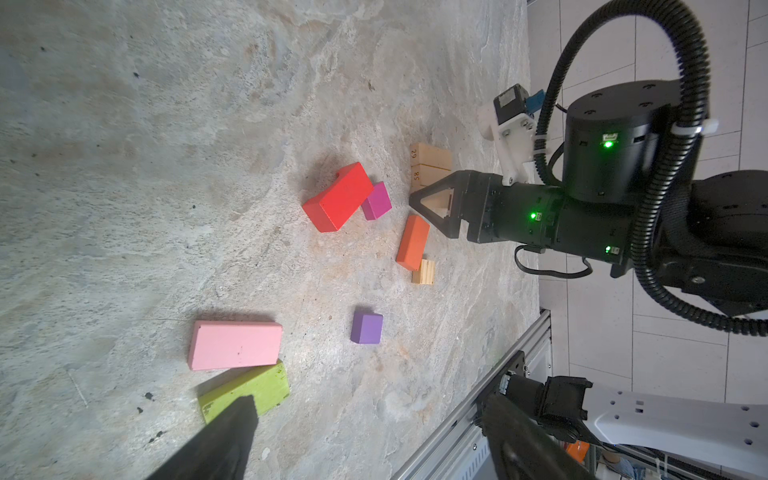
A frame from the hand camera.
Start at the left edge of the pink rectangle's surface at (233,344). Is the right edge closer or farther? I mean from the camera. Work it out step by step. Normal (right, down, forward): [0.69, -0.01, -0.72]
Result: Farther.
